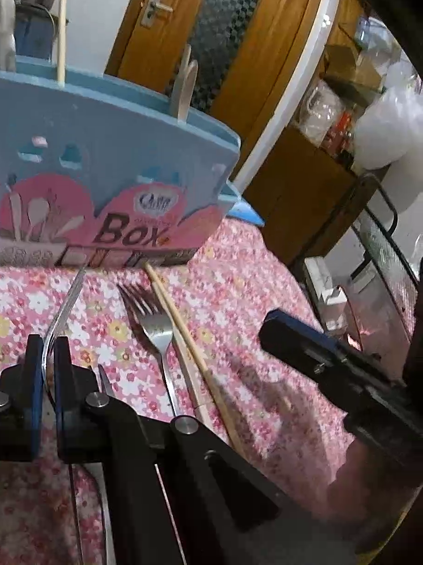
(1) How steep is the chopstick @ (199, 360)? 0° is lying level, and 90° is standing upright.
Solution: 0°.
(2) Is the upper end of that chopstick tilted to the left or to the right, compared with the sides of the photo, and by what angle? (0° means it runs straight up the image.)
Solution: 27° left.
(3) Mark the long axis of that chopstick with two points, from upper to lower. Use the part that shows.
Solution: (144, 264) and (244, 458)
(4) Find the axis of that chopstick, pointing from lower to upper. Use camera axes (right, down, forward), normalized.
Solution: [-0.56, -0.79, 0.26]
